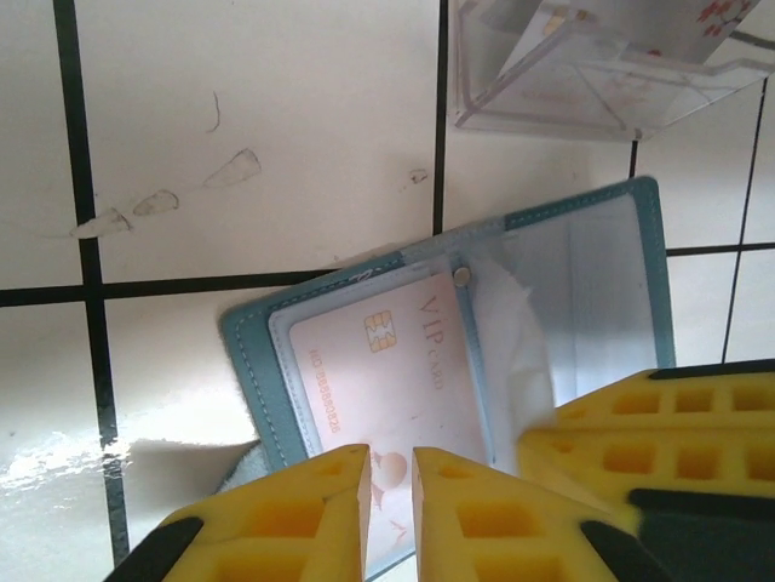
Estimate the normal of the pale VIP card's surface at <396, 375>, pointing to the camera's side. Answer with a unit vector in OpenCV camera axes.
x=0.43, y=0.10, z=-0.90
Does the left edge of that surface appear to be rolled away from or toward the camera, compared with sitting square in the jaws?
toward
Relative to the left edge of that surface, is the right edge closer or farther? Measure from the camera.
farther
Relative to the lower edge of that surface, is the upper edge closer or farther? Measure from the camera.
closer
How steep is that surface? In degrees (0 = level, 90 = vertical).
5°
